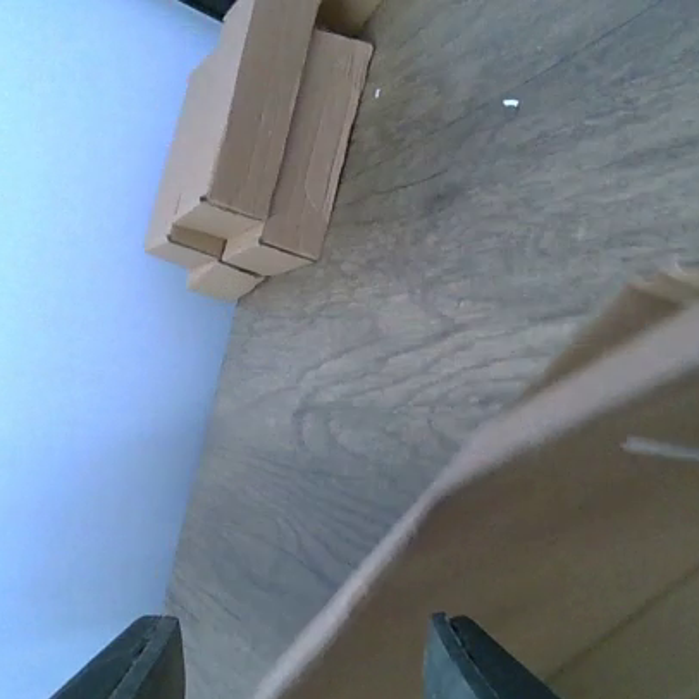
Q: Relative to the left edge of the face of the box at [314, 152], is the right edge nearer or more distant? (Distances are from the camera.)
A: more distant
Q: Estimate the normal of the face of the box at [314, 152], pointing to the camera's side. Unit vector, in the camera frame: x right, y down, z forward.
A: [0.40, -0.02, -0.92]
